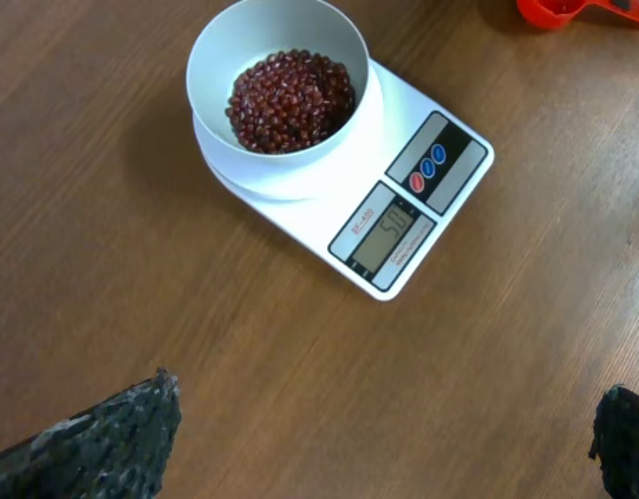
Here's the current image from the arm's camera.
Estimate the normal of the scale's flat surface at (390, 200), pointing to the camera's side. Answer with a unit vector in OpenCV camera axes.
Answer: (-0.06, -0.14, -0.99)
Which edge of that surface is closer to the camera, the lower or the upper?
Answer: lower
